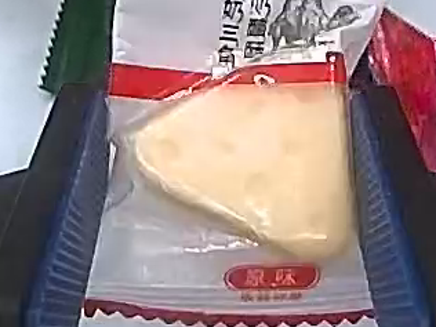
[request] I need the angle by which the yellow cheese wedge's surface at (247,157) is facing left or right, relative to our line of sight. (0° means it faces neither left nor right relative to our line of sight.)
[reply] 0 degrees
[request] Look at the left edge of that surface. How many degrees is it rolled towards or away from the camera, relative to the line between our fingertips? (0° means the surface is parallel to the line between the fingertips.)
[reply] Away from the camera by 2 degrees
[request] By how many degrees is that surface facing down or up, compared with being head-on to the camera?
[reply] Up by 18 degrees
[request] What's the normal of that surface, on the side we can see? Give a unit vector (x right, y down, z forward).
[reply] [-0.03, -0.30, -0.95]
